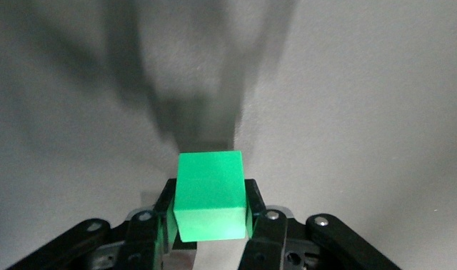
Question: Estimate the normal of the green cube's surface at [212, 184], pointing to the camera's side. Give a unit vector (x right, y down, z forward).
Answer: (-0.01, -0.64, -0.77)

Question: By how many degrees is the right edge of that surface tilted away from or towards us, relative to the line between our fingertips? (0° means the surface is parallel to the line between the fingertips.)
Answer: away from us by 1 deg

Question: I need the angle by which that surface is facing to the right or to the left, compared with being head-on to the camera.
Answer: to the left by 4 deg

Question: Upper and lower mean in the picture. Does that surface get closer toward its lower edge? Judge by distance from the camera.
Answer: yes

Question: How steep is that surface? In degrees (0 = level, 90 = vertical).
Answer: 84 deg

